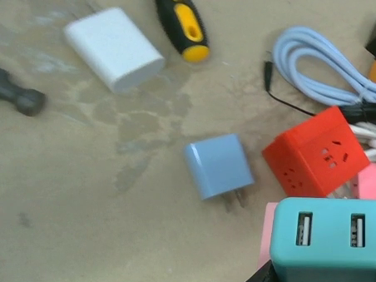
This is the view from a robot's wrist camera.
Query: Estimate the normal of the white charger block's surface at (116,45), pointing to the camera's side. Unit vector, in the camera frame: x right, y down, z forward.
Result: (0.12, -0.28, -0.95)
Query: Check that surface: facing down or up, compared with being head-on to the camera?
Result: up
